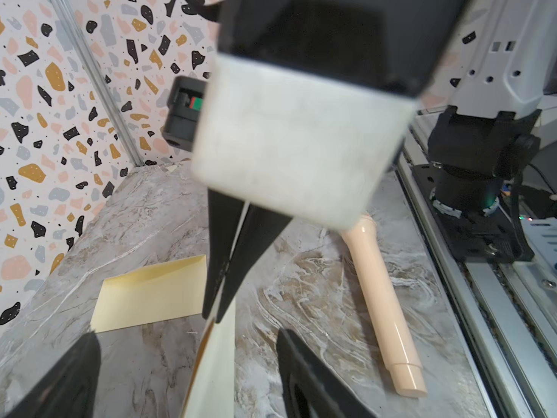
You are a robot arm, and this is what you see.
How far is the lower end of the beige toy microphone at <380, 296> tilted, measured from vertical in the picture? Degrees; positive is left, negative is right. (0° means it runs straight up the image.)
-19
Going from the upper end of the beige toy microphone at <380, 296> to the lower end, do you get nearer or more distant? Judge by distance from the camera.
nearer
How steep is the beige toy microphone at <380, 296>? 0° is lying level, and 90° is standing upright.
1 degree
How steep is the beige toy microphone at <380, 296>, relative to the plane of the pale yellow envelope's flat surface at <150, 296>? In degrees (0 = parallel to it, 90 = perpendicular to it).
0 degrees
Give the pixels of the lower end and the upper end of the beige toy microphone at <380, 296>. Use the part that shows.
<413, 397> and <353, 217>
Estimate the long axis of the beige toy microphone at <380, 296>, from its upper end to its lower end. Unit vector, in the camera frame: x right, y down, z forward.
[0.03, 0.67, -0.74]
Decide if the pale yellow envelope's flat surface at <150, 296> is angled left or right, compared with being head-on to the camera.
left
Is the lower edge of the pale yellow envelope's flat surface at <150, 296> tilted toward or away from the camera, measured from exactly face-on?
toward the camera
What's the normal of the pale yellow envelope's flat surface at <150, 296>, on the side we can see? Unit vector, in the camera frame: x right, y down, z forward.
[-0.11, -0.74, -0.66]
